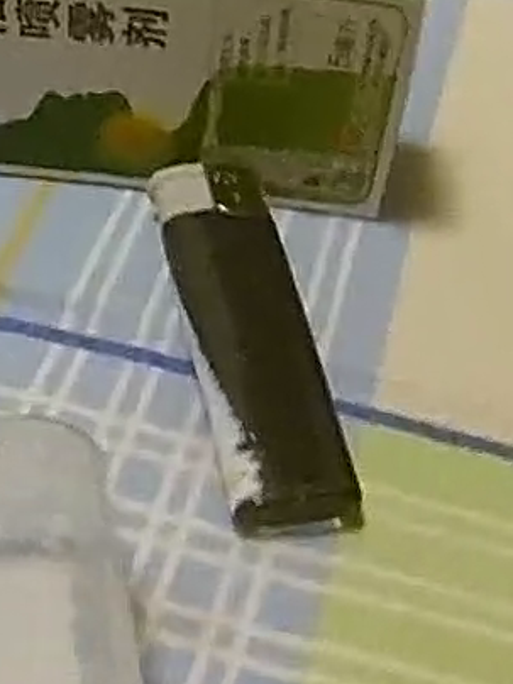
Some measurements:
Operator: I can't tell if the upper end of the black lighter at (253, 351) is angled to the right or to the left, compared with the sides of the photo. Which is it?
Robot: left
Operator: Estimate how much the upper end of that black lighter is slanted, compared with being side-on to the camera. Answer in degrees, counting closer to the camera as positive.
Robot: -40
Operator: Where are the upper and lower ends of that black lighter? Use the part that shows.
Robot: (198, 160) and (301, 543)
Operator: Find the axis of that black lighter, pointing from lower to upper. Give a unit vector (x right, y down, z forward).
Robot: (-0.20, -0.75, 0.63)
